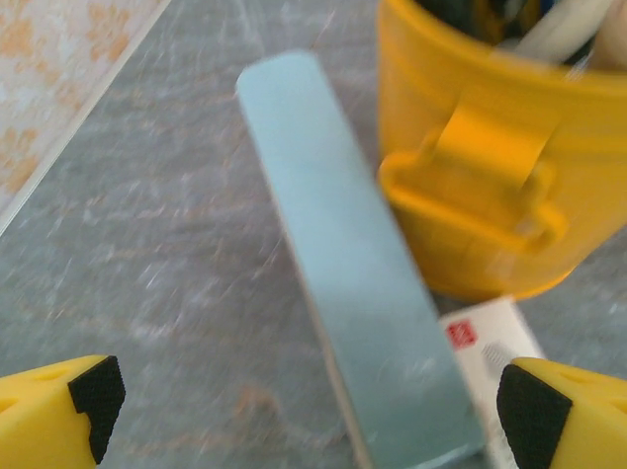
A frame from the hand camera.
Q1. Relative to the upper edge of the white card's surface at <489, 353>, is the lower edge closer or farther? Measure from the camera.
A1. closer

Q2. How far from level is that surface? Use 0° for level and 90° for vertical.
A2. 2 degrees

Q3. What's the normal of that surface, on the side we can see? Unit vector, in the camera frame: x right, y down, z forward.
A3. [-0.11, -0.43, -0.90]

